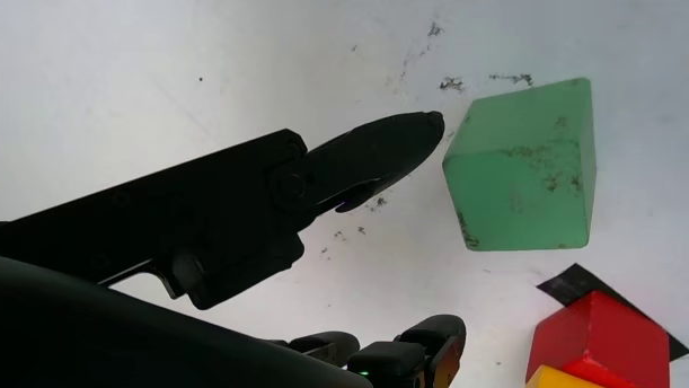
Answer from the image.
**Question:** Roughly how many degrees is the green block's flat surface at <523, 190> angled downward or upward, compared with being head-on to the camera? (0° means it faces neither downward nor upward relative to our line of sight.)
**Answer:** Downward by 35 deg.

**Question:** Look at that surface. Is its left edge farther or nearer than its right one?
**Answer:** Farther.

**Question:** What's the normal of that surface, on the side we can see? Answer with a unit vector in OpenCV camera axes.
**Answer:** (-0.39, 0.57, -0.72)

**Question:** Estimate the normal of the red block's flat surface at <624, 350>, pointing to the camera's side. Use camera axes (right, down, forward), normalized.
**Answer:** (0.29, -0.67, -0.69)

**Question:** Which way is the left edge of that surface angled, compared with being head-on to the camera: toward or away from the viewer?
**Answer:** Toward the viewer.

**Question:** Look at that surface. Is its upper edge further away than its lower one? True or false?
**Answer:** True.

